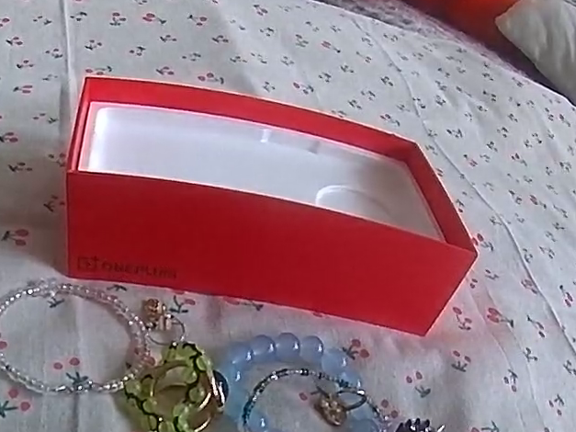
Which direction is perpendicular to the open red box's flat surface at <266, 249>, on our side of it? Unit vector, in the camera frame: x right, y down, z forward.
x=0.14, y=0.60, z=-0.79
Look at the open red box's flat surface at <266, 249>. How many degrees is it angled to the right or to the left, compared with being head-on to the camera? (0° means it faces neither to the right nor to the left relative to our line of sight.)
to the right by 8°
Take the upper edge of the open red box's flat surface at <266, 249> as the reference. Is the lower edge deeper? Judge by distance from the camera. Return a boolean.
true
